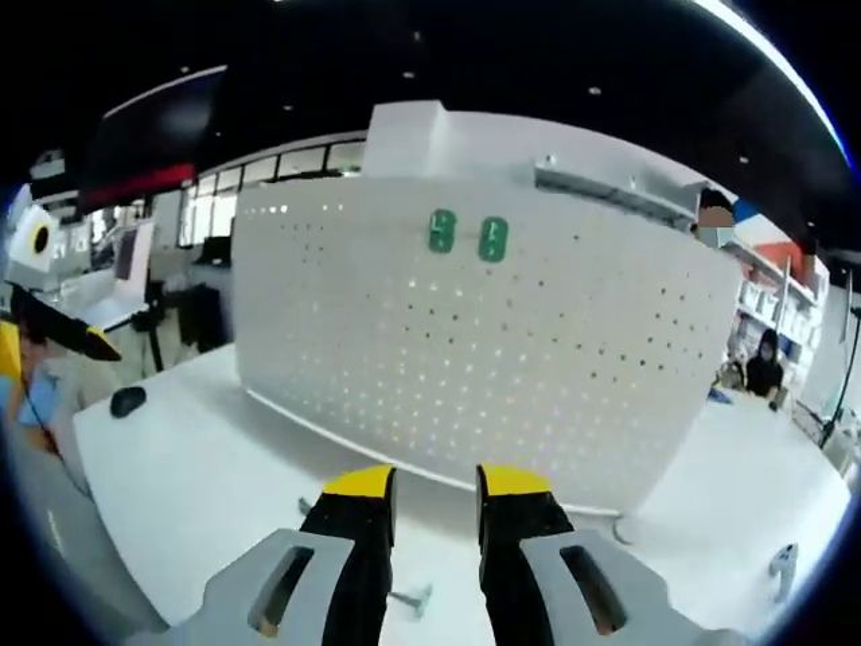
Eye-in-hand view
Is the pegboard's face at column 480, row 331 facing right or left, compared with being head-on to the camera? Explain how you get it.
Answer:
Normal (right, down, forward): x=-0.33, y=0.23, z=-0.92
Result: Left
